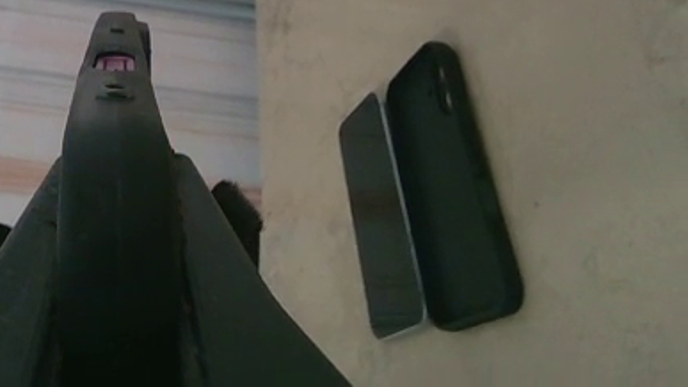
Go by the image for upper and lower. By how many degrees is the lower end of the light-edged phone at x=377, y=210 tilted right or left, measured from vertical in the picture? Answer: 11 degrees right
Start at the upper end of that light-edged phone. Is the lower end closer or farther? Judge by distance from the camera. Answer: closer
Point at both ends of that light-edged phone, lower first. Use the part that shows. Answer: x=401, y=337 and x=355, y=96
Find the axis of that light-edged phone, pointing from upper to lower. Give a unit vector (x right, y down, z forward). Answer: (0.11, 0.94, -0.32)
